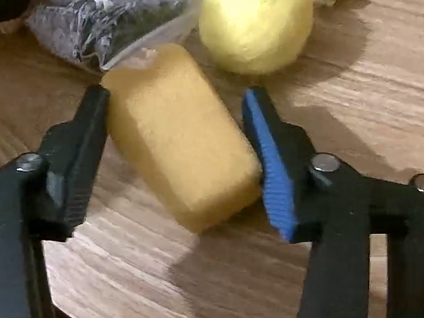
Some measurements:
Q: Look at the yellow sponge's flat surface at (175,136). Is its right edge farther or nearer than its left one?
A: Nearer
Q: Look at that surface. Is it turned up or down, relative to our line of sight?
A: Up
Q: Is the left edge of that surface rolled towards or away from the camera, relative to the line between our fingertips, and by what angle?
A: Away by 10°
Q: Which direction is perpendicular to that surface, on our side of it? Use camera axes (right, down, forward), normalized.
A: x=-0.09, y=-0.30, z=-0.95
